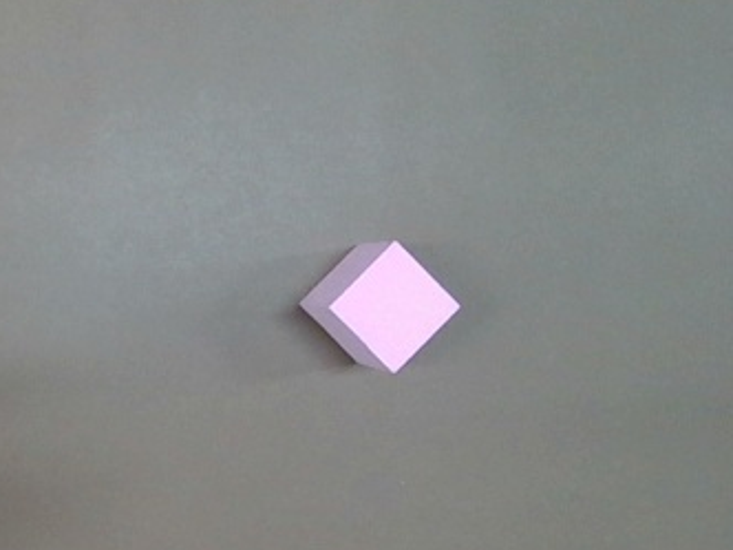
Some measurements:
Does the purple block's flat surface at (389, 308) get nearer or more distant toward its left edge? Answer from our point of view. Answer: Nearer
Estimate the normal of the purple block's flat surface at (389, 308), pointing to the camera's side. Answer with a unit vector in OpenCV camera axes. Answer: [0.33, 0.01, -0.94]
